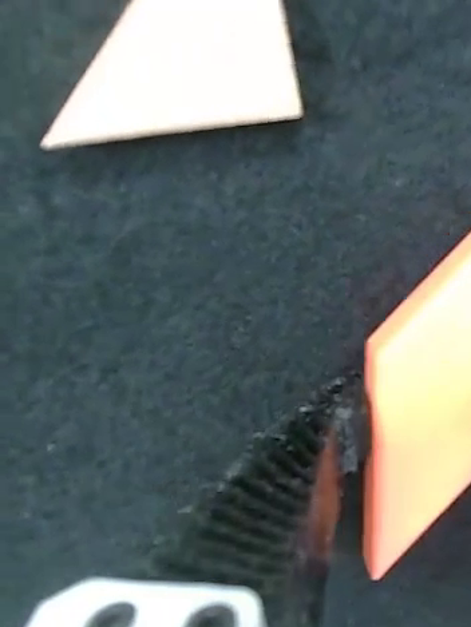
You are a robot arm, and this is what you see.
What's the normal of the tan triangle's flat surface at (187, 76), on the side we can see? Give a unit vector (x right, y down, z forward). (0.01, 0.32, -0.95)
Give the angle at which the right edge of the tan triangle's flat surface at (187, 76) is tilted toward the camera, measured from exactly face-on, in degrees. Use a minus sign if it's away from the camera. 3
